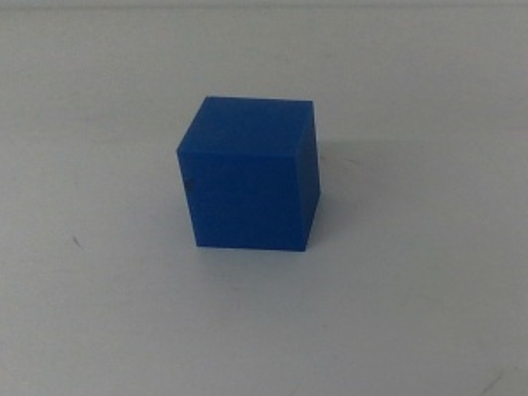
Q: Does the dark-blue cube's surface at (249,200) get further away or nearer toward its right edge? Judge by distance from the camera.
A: Nearer.
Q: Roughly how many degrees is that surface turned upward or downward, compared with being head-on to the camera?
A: 38 degrees downward.
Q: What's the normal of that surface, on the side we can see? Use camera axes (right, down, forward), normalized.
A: x=-0.14, y=0.60, z=-0.79
